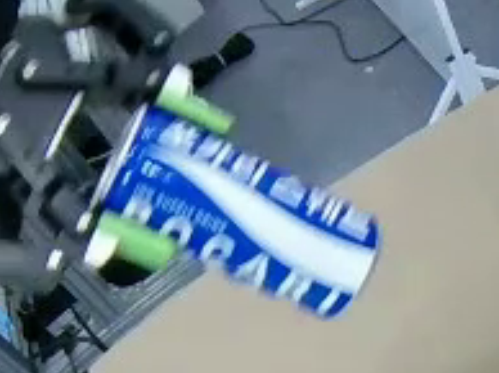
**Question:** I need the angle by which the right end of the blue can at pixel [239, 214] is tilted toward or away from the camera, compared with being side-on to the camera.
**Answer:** Away by 15°

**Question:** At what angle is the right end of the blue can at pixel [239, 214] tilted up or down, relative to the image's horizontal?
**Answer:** Down by 27°

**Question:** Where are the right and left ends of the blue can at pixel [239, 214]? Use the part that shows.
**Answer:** [364, 279] and [116, 151]

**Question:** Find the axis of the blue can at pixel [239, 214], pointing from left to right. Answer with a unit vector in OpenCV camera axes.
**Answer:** (0.85, 0.46, 0.26)

